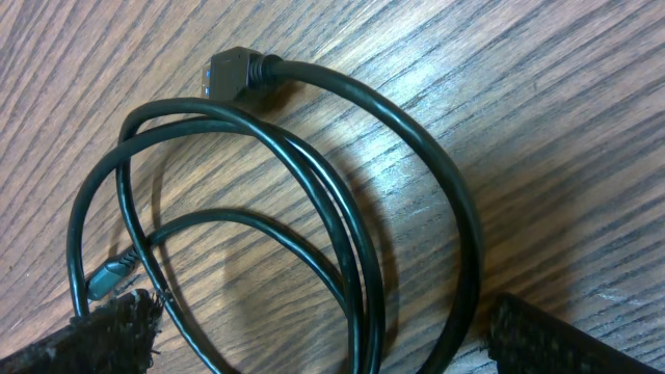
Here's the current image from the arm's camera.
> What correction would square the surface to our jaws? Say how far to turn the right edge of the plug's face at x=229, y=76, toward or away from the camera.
Turn it 33° away from the camera.
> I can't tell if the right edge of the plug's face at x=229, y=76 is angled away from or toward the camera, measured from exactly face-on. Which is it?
Toward.
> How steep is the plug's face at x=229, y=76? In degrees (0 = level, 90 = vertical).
14°.
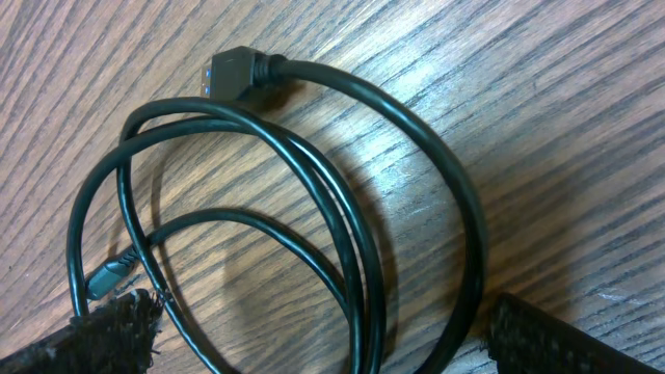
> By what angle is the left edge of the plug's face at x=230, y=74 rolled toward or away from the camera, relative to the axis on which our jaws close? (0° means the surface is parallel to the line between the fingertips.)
26° away.
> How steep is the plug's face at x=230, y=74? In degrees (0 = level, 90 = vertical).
7°.
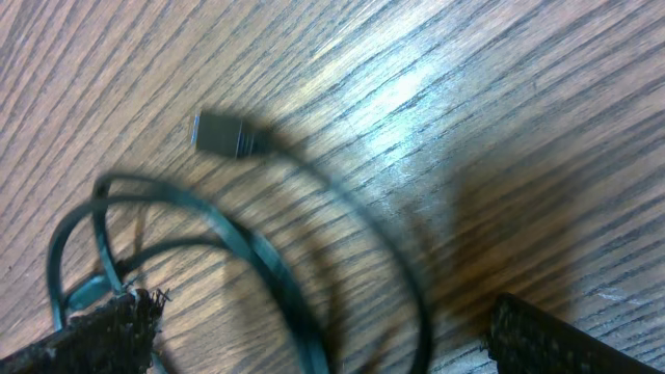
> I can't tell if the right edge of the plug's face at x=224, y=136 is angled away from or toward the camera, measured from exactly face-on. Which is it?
Toward.
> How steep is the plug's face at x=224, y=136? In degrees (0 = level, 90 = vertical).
1°.
